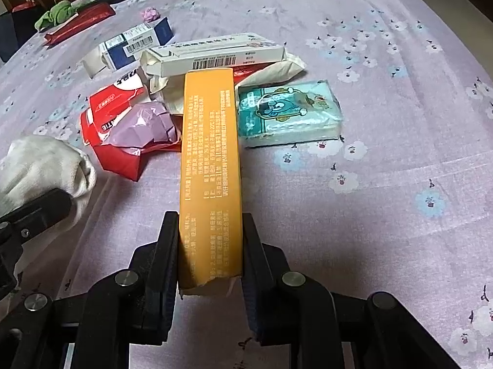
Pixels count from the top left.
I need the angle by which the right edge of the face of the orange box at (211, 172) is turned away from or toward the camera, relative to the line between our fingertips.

toward by 9°

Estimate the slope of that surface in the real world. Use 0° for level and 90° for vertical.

15°

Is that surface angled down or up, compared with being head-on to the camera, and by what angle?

up by 25°

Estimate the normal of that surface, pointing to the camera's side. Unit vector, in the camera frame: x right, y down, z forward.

(-0.03, -0.38, -0.92)

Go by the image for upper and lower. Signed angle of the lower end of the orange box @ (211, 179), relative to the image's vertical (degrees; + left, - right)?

0

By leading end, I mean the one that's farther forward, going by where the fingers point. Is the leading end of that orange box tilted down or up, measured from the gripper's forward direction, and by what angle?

up by 45°

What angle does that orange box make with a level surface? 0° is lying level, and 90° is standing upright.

13°

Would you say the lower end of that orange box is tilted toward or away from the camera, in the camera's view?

toward

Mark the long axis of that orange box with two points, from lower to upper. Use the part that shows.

(211, 291) and (210, 67)

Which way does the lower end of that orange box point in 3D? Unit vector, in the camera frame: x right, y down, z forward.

(0.05, 0.92, -0.38)

